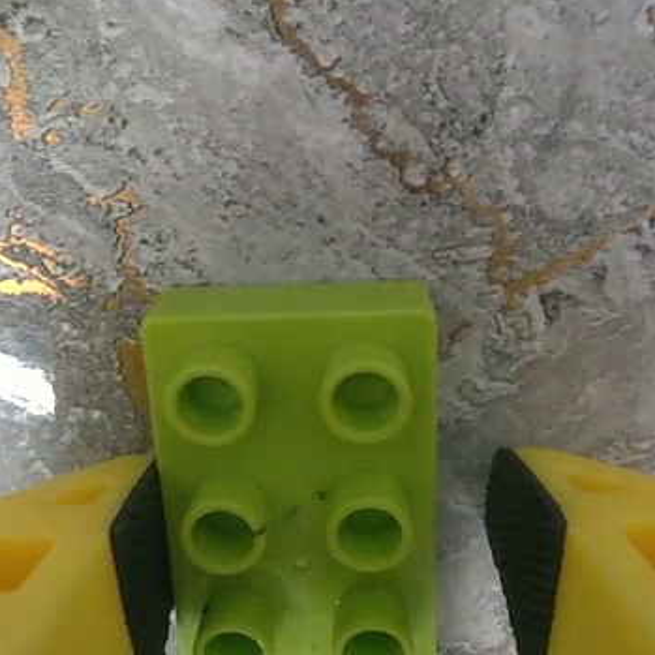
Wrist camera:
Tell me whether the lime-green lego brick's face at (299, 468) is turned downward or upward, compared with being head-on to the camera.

Downward.

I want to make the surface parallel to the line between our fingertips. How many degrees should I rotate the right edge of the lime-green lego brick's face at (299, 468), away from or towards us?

0°.

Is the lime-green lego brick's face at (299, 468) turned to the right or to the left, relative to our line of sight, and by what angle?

To the left by 2°.

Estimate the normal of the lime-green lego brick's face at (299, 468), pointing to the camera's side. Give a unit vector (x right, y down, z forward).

x=0.00, y=0.40, z=-0.92

